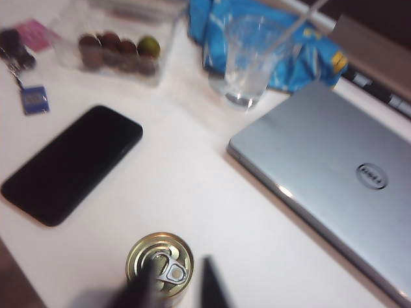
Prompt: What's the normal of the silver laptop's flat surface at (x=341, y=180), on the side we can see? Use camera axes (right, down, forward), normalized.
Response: [0.14, -0.59, -0.80]

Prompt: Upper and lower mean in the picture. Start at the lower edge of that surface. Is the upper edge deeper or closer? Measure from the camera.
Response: deeper

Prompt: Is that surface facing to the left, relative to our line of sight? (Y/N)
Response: N

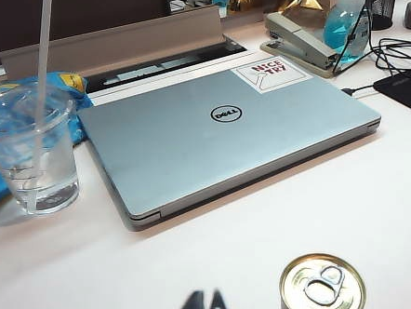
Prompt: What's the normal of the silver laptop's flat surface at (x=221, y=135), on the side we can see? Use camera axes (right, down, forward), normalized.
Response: [-0.08, -0.79, -0.61]

